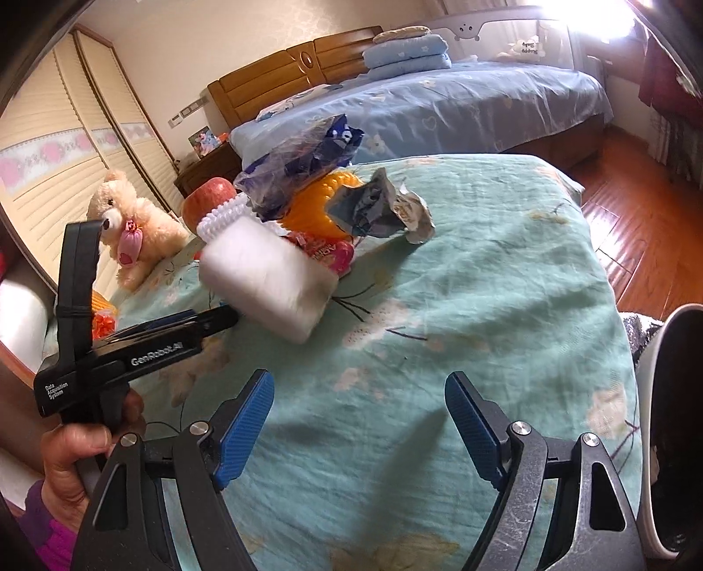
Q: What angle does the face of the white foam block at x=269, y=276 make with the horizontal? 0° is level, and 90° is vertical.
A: 52 deg
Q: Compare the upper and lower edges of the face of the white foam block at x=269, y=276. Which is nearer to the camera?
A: lower
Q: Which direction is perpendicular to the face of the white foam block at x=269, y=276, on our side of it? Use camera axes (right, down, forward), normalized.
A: [0.50, -0.43, -0.76]
